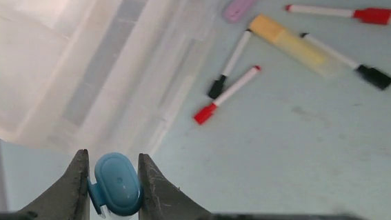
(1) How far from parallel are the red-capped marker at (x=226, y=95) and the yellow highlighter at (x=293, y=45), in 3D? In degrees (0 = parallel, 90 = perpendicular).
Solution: 86 degrees
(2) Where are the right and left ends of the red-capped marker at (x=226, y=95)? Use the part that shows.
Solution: (x=259, y=66) and (x=196, y=121)
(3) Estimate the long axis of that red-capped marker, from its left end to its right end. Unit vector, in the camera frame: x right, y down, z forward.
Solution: x=0.75, y=-0.67, z=-0.01
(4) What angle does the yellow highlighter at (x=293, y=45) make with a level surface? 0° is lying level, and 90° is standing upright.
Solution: 4 degrees
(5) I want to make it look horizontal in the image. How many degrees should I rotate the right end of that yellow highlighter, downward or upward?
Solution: turn it 33 degrees up
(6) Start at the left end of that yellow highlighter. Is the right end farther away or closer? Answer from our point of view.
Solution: closer
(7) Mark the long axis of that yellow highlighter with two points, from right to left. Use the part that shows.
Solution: (x=336, y=73) and (x=253, y=19)
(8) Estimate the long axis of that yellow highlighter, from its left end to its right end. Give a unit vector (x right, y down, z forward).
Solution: x=0.68, y=0.65, z=-0.35
